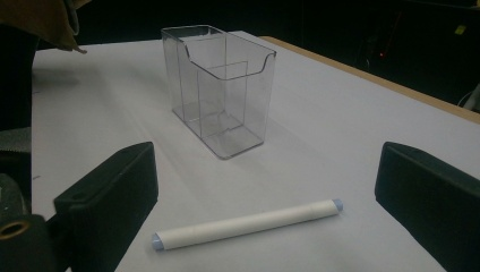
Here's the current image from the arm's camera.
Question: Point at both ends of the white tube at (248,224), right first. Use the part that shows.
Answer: (342,205) and (152,242)

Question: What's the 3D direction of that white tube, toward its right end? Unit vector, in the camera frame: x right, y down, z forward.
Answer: x=0.97, y=-0.11, z=0.23

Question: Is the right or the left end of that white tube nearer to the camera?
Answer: left

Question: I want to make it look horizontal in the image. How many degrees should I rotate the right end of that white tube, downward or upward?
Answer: turn it 11° down

